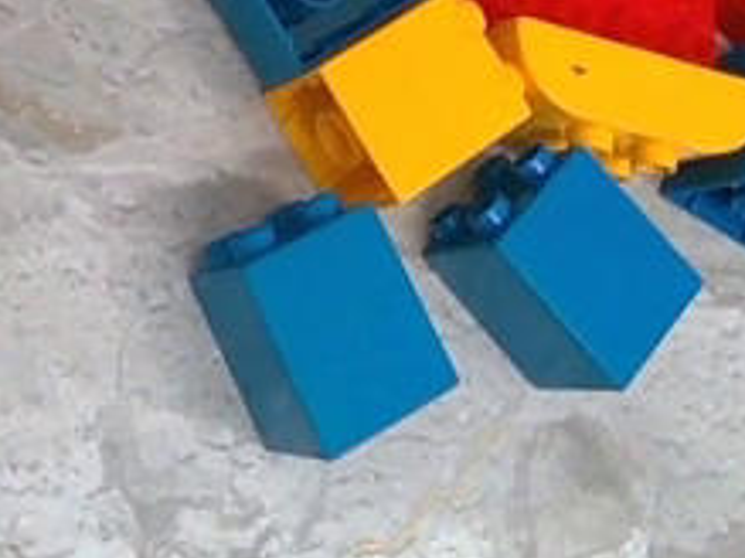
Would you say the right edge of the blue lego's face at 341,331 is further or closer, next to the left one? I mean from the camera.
further

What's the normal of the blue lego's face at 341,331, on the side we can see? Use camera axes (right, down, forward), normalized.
x=0.40, y=-0.06, z=-0.91

